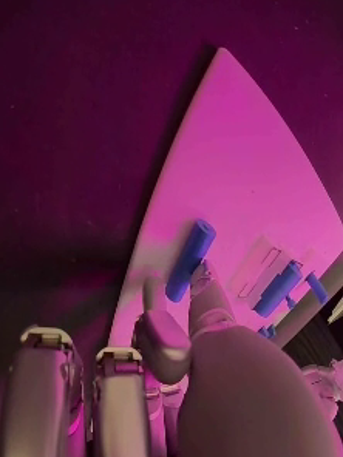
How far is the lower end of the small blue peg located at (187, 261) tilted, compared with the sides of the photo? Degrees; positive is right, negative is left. -26
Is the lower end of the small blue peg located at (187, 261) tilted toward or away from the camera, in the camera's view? Away
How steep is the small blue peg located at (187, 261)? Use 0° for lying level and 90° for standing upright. 0°
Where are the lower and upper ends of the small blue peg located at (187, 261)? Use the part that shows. (169, 298) and (206, 223)
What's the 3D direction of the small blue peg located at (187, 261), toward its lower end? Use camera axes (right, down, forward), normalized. [-0.42, 0.81, 0.41]
